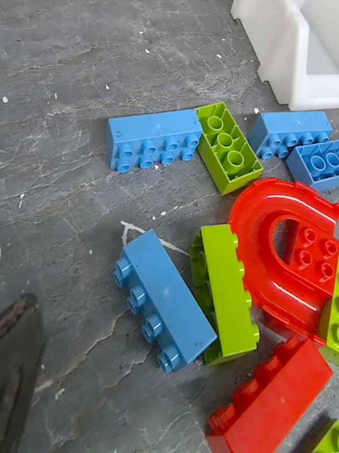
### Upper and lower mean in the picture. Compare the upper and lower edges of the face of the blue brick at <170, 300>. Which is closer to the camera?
Lower.

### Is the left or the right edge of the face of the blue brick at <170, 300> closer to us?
Left.

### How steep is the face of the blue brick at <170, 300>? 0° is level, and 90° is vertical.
1 deg.

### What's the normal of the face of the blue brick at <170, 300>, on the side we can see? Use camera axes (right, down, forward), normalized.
[0.17, -0.39, -0.90]

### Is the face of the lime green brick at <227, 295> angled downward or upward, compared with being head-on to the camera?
Up.

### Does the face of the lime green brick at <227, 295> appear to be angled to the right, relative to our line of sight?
Yes.

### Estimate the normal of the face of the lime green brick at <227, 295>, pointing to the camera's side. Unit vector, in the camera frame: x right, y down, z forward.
[0.20, -0.40, -0.90]

